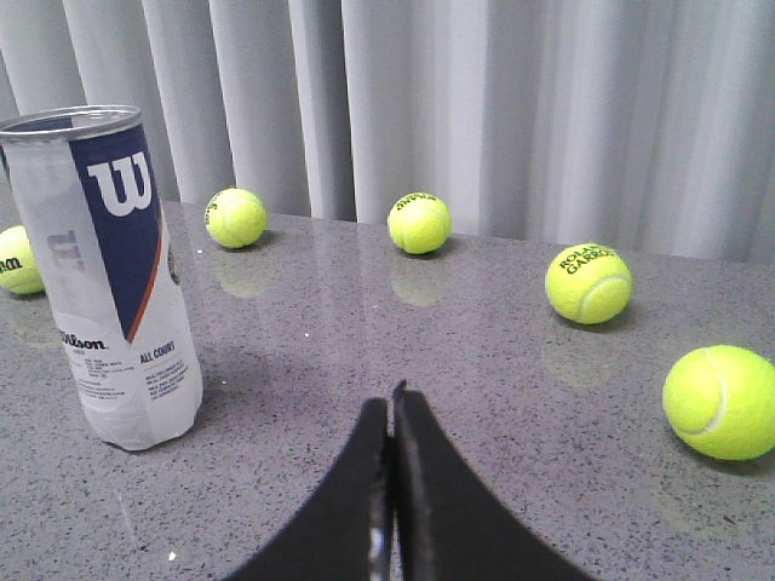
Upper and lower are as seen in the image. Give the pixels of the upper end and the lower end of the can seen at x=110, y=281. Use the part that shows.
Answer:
x=61, y=109 and x=156, y=444
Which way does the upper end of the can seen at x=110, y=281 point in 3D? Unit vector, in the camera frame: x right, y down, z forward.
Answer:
(0.00, -0.84, -0.54)
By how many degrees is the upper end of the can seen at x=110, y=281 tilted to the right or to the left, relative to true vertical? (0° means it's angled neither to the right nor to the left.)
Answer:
0 degrees
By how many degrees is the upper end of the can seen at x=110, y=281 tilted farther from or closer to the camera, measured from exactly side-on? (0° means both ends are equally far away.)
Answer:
closer by 31 degrees
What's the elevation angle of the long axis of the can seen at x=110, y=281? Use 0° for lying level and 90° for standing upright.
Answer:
84 degrees
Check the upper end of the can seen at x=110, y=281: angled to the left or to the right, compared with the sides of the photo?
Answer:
left
